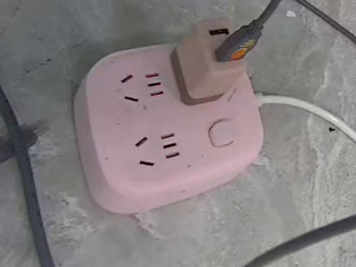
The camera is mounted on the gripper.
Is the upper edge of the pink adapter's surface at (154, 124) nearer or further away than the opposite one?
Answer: further away
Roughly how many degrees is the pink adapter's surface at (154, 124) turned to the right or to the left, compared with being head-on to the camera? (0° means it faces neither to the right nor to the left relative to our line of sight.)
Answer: 15 deg to the right
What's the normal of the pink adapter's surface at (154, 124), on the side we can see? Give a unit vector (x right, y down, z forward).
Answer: [0.26, -0.36, -0.89]
